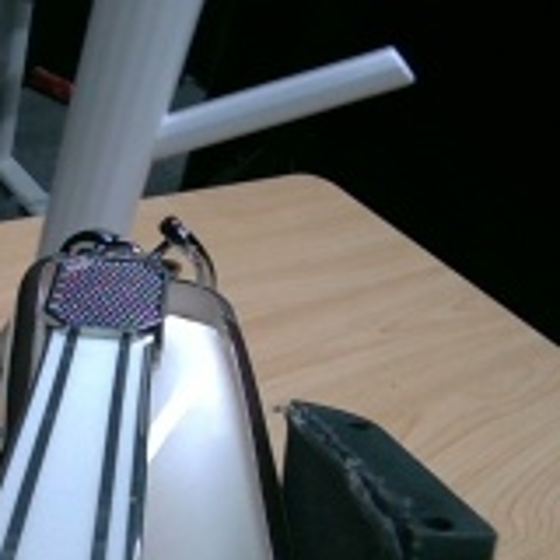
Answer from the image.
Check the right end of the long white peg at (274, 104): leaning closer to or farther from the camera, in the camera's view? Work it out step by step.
Ends: right (410, 63); left (152, 141)
Axis, left to right (right, down, forward): [0.96, -0.17, -0.22]
Result: closer to the camera
